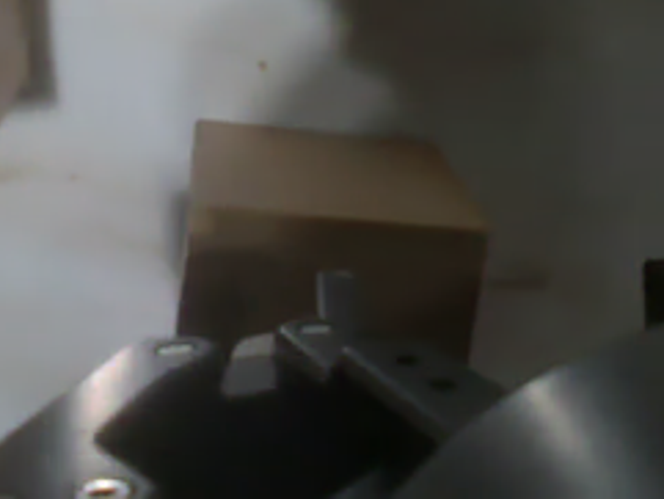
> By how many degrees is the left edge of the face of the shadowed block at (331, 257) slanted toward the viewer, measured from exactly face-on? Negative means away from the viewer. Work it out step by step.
Normal (right, down, forward): (0.11, 0.34, -0.93)
Result: 6
